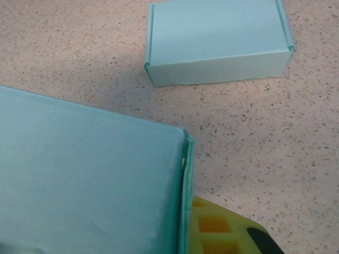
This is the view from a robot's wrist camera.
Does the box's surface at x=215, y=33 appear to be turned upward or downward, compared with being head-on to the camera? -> up
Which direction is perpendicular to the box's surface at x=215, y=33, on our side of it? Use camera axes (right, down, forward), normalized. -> (-0.20, -0.38, -0.90)
